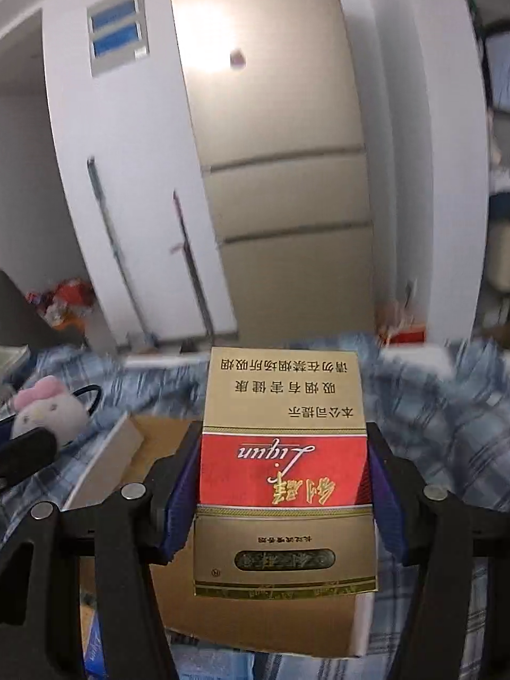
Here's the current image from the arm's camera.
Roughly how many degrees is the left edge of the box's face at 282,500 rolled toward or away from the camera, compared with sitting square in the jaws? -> toward the camera by 3 degrees
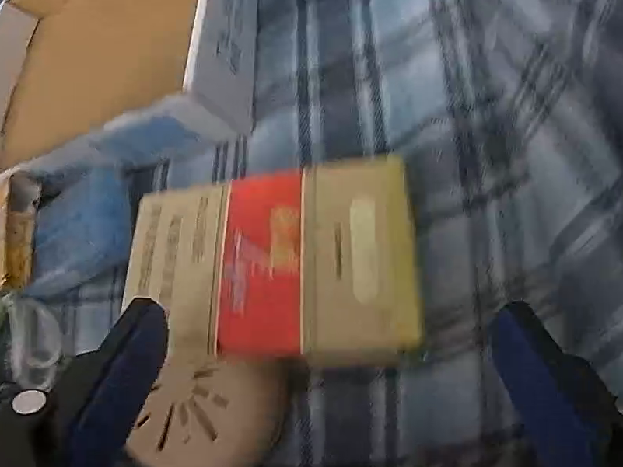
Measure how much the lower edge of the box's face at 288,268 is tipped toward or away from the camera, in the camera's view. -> toward the camera by 19 degrees
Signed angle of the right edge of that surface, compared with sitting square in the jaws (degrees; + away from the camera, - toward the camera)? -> -15
